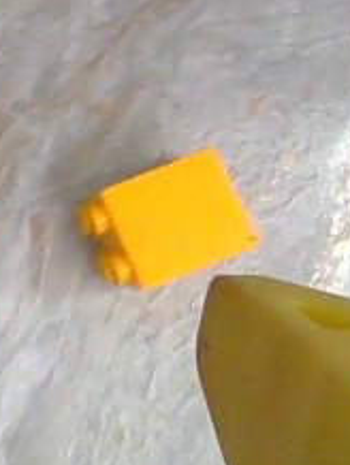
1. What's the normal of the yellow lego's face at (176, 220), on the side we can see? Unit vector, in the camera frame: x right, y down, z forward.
[0.31, -0.04, -0.95]
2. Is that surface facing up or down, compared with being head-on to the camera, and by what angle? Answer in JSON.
{"direction": "up", "degrees": 3}
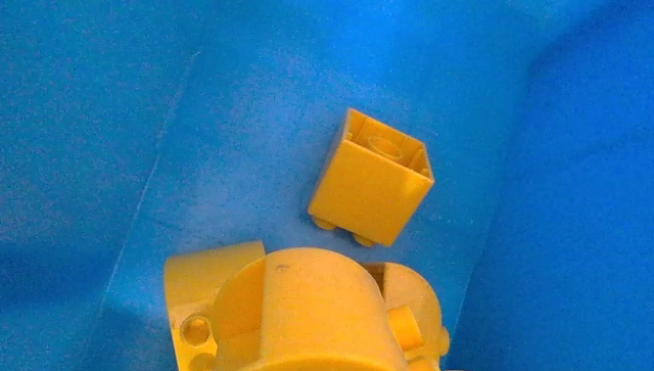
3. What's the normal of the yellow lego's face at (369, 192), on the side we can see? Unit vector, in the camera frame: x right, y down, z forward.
[-0.11, 0.43, -0.89]
